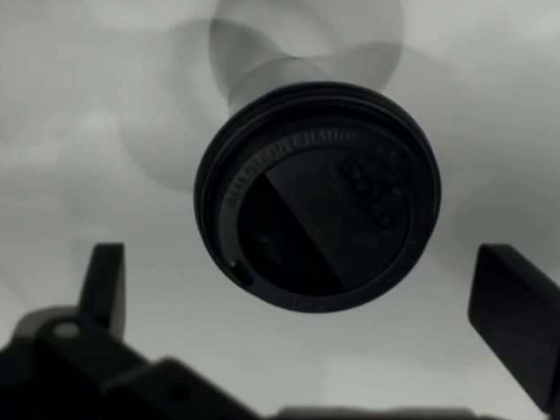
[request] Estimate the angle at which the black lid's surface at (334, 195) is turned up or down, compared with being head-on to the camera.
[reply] Down by 29 degrees
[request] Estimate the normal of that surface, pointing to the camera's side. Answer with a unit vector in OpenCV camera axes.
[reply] x=0.04, y=0.50, z=-0.87
